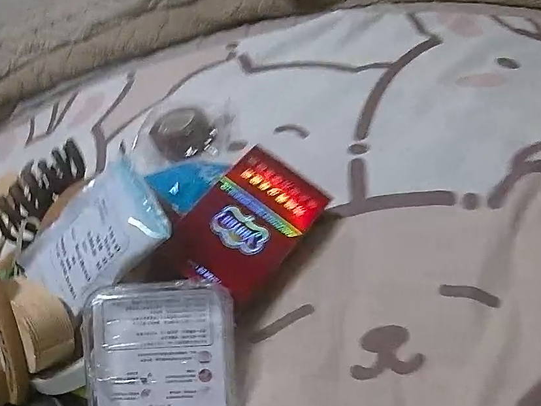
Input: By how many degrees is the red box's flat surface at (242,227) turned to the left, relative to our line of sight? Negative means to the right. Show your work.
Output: Normal (right, down, forward): (0.17, -0.46, -0.87)
Result: -7
